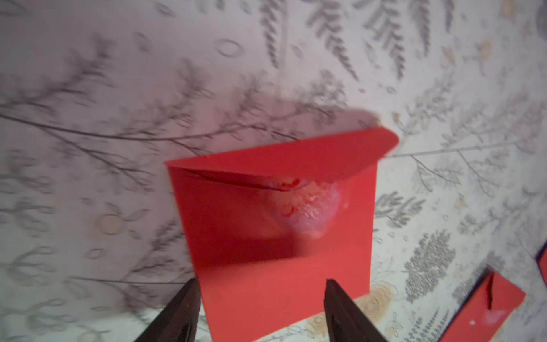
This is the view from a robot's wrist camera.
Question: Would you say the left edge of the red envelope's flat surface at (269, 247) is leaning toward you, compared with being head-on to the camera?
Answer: yes

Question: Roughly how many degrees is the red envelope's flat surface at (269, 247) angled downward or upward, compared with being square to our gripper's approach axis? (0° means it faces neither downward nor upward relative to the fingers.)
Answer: up by 11 degrees

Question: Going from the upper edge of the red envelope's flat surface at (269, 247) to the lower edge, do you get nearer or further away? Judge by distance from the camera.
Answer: further away

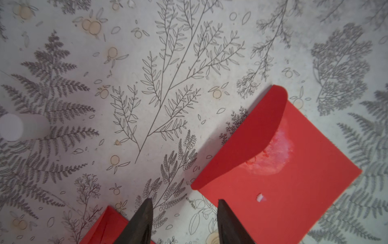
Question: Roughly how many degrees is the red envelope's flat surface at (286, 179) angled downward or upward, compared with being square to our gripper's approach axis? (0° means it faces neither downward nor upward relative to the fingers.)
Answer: up by 22 degrees

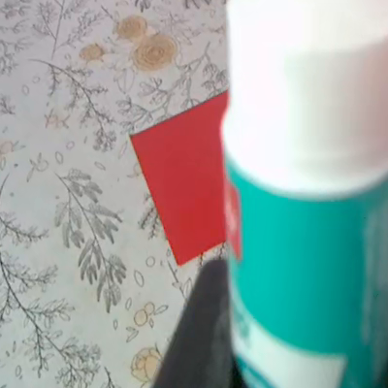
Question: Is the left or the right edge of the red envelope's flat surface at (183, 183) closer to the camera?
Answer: right

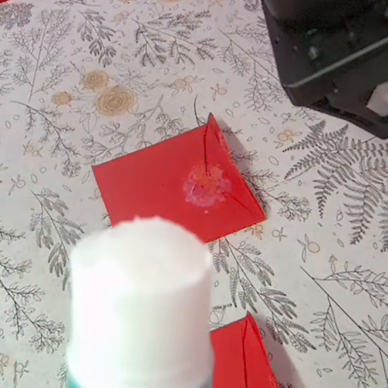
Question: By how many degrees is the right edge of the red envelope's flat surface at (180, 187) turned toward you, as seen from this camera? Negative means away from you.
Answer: 6

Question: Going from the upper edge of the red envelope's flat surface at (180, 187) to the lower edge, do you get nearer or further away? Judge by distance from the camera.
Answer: nearer

